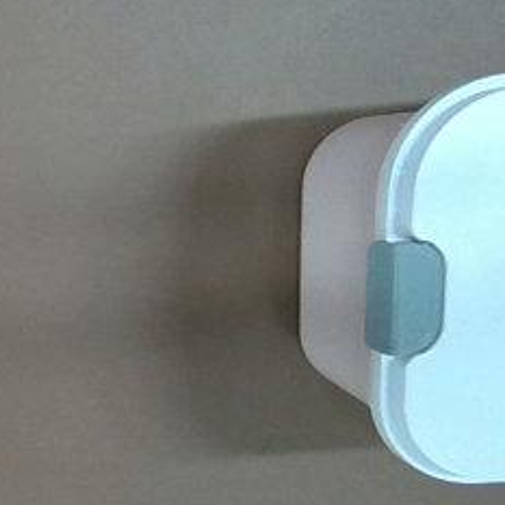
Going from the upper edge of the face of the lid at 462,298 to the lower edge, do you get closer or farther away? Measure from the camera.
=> Farther away.
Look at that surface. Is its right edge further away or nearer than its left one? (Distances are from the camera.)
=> Further away.
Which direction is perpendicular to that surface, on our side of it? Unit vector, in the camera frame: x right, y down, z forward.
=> [0.47, 0.16, -0.87]
